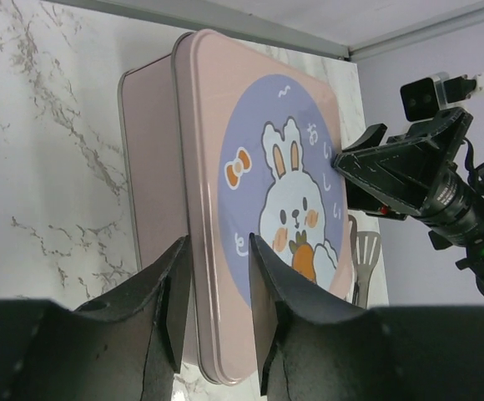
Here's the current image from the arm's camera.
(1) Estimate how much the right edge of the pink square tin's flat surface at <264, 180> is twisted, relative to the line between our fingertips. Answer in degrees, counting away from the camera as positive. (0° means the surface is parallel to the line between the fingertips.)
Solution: 49
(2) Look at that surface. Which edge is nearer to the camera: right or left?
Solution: the left edge
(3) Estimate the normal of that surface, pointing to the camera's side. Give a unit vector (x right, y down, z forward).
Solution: [0.79, -0.05, -0.62]
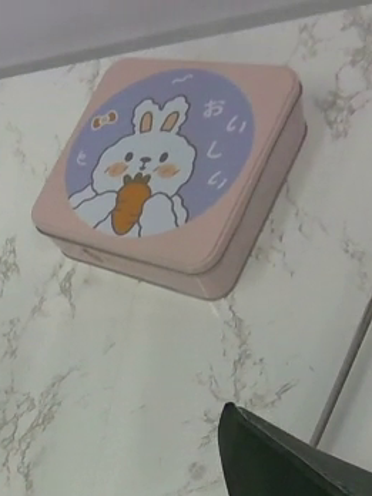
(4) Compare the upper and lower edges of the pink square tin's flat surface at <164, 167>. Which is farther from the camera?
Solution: the upper edge
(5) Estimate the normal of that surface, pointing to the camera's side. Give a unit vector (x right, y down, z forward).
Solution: [-0.29, -0.47, -0.84]
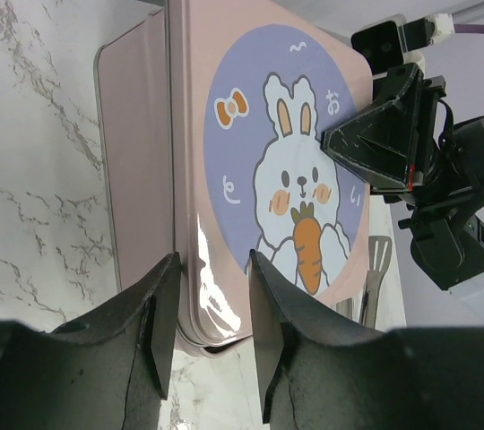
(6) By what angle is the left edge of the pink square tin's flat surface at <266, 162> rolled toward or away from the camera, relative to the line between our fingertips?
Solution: 42° toward the camera
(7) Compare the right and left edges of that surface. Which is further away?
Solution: the right edge
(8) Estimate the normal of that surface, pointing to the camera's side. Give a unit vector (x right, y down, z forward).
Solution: [0.72, -0.02, -0.69]
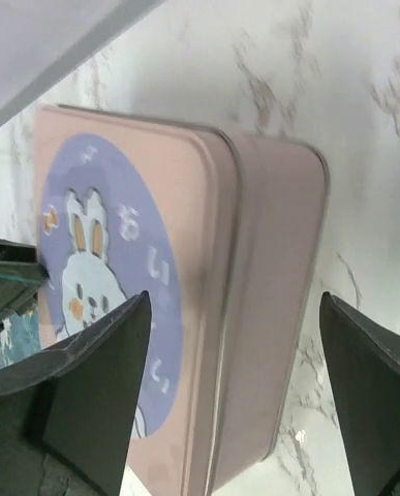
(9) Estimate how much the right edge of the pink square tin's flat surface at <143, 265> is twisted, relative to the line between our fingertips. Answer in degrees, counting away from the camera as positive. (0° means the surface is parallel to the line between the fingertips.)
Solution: -45
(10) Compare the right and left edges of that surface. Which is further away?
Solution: the left edge
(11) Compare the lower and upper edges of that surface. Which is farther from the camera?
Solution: the lower edge
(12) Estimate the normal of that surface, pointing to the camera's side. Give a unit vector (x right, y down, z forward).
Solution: [-0.77, 0.14, -0.62]
